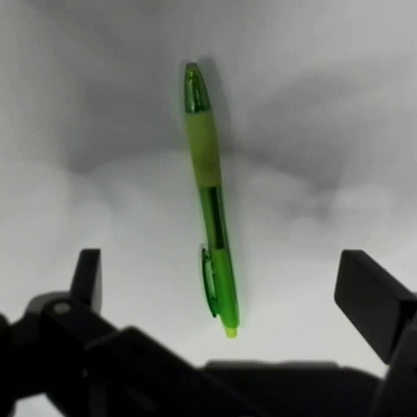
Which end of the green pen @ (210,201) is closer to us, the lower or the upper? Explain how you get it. Ends: upper (194,62); lower (226,338)
Axis, lower to upper (right, down, forward): (-0.10, -0.86, -0.50)
Result: upper
